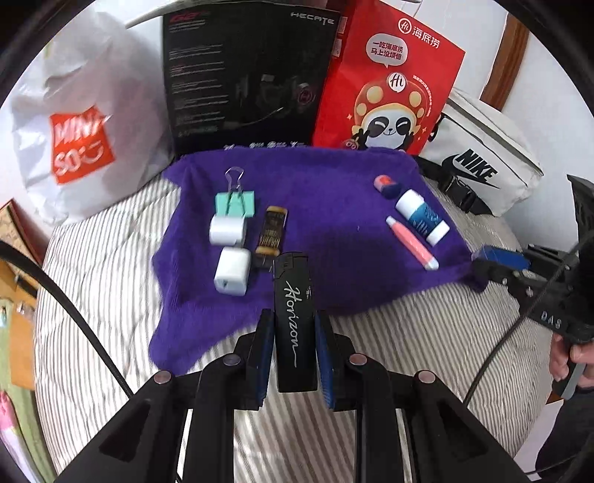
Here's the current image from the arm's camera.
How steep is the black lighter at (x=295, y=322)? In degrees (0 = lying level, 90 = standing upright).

7°

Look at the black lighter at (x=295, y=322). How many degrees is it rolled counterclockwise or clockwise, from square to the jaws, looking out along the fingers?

CCW by 3°

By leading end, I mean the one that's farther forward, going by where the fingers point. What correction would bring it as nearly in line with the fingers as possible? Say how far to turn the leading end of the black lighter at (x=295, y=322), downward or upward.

Turn it down by 51°

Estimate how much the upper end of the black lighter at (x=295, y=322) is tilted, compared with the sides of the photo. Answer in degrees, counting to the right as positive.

-3

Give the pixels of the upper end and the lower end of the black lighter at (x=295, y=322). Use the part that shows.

(x=292, y=252) and (x=298, y=392)

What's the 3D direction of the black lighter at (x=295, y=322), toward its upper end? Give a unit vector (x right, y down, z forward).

x=-0.05, y=-0.89, z=0.46

